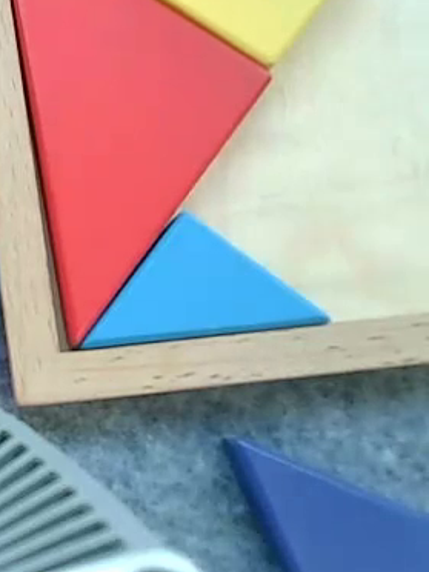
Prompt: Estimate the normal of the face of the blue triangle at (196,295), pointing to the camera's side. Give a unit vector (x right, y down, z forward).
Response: x=0.32, y=-0.15, z=-0.94

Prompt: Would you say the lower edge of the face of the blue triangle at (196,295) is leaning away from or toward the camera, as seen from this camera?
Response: Toward the camera.

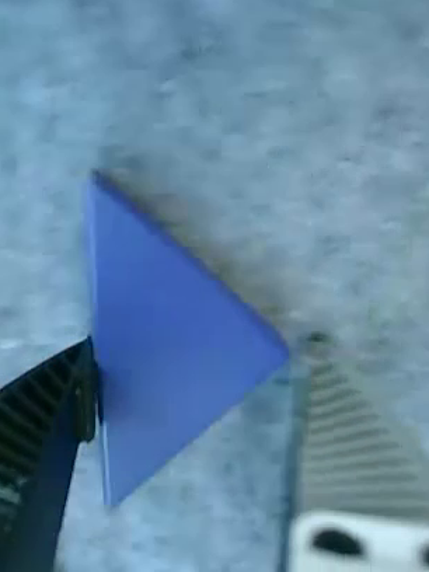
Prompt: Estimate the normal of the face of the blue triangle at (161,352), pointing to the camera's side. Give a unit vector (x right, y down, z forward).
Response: x=0.06, y=0.42, z=-0.91

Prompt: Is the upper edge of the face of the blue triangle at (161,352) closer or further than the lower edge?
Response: Closer.

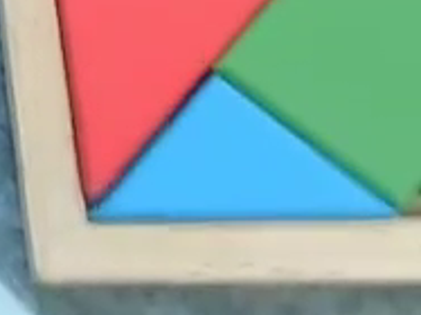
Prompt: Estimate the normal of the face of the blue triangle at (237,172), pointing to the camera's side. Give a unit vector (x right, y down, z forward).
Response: x=0.25, y=-0.18, z=-0.95

